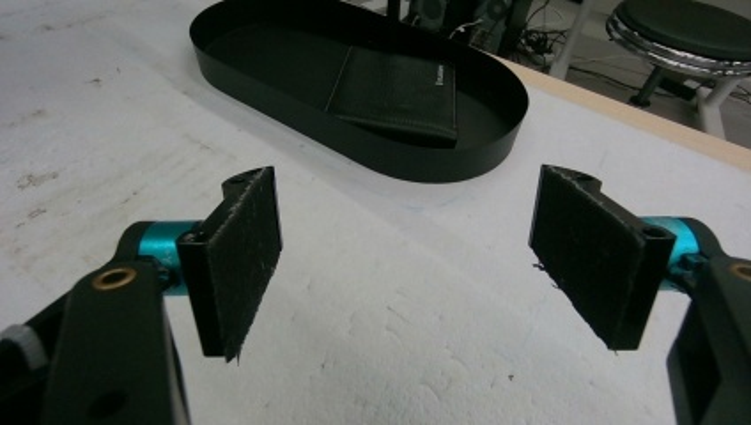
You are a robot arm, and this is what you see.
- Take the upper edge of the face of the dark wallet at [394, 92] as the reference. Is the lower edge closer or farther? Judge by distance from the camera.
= Closer
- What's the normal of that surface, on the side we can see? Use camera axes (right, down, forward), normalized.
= x=0.08, y=-0.65, z=-0.75
